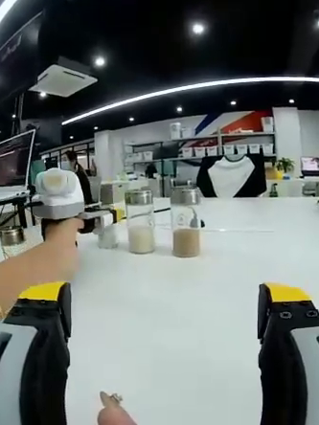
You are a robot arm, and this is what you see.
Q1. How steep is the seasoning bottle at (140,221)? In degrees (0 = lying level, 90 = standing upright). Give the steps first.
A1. Ends: lower (143,253); upper (138,189)
Axis, upper to lower (right, down, forward): x=0.05, y=0.98, z=0.20
Up: x=-0.06, y=-0.98, z=-0.20
Result: 90 deg

